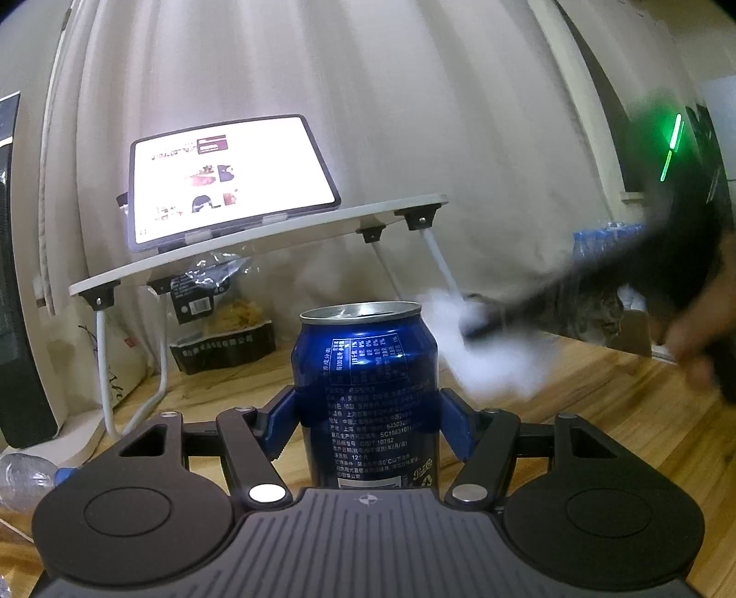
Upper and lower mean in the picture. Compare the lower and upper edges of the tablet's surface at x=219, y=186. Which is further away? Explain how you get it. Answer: Normal (right, down, forward): [0.32, -0.37, -0.87]
Result: Upper
